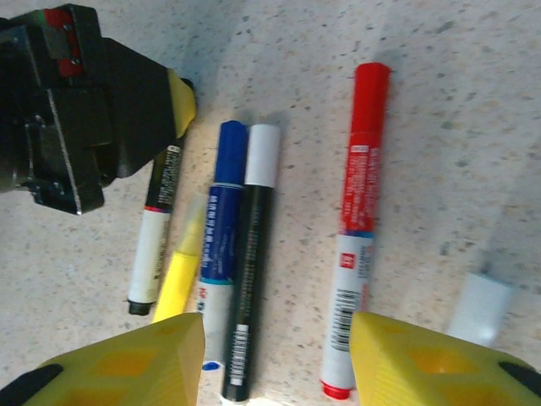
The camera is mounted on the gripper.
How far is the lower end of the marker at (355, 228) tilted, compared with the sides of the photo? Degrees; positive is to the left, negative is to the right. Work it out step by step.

Ends: lower (333, 398); upper (374, 62)
Result: 7

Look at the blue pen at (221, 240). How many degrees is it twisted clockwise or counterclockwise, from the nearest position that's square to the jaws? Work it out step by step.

Ends: upper (234, 121); lower (208, 369)
Axis, lower to upper (right, down, forward): [0.10, -0.99, 0.08]
Fingers: [0.01, -0.43, 0.90]
Result: CW by 7 degrees

